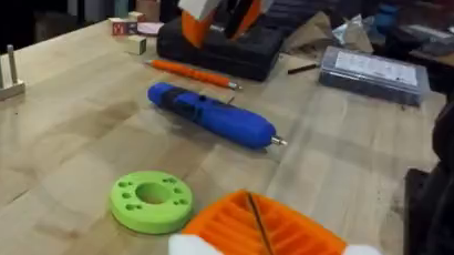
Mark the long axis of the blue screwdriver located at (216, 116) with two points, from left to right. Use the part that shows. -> (148, 89) and (286, 144)
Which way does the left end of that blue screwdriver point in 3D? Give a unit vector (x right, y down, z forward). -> [-0.84, -0.36, 0.40]
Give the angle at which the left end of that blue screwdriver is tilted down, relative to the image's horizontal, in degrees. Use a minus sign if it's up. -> -22
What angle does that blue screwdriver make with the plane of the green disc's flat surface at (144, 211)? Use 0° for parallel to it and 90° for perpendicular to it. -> 2 degrees
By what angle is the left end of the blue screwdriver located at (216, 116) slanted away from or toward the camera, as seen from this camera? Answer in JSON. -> {"direction": "away", "degrees": 26}
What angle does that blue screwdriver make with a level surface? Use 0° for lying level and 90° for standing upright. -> 2 degrees
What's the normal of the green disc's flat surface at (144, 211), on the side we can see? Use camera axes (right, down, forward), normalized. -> [0.20, -0.86, -0.47]
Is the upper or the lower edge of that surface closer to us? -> The lower edge
